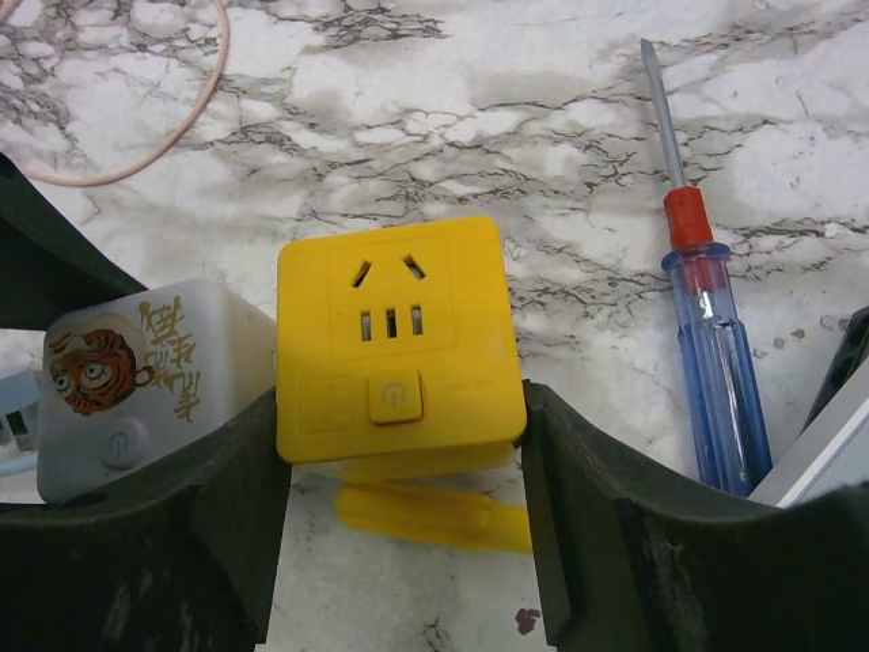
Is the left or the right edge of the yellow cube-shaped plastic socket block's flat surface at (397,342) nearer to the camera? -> Right.
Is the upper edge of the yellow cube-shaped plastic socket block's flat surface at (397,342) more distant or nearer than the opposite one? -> More distant.
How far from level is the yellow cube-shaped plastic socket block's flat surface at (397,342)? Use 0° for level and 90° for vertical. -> 4 deg.
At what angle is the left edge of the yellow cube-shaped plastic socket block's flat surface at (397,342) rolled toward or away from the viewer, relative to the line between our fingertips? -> 6 deg away.
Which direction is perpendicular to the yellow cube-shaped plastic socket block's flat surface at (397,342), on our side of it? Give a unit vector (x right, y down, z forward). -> (-0.13, -0.31, -0.94)
